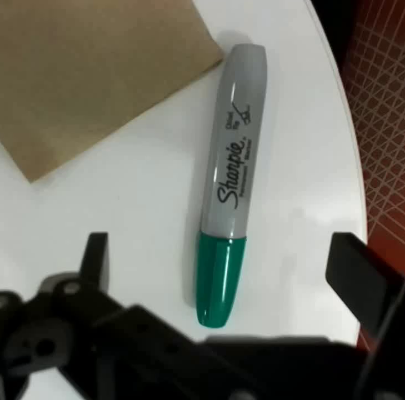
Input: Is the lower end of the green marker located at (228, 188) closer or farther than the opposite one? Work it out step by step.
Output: Ends: lower (211, 327); upper (246, 43)
Axis, upper to lower (right, down, forward): [-0.10, 0.97, 0.24]
Result: farther
